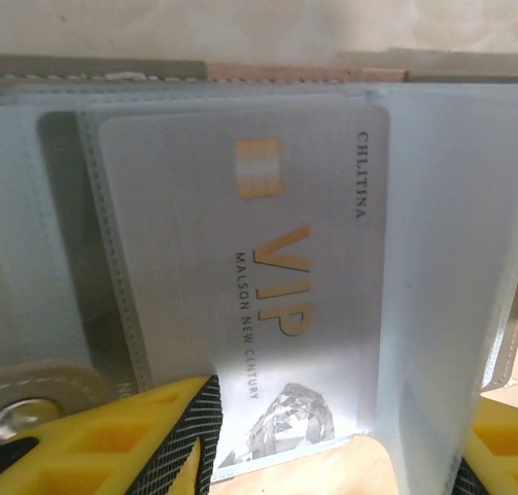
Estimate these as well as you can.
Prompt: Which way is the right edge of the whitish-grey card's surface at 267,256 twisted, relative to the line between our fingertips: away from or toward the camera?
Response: away

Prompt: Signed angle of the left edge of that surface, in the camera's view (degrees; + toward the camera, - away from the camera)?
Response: 13

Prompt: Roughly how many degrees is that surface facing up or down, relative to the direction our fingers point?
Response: 7° up

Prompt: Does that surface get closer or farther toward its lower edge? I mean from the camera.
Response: farther

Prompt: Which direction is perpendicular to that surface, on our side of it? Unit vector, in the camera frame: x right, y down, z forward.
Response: x=0.19, y=0.31, z=-0.93

